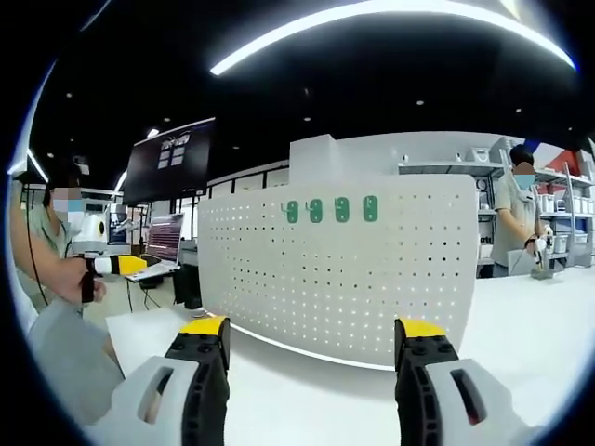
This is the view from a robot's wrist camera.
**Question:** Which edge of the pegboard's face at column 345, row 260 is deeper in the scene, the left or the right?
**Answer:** left

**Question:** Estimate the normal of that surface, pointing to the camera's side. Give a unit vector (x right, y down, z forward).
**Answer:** [-0.50, -0.04, -0.86]

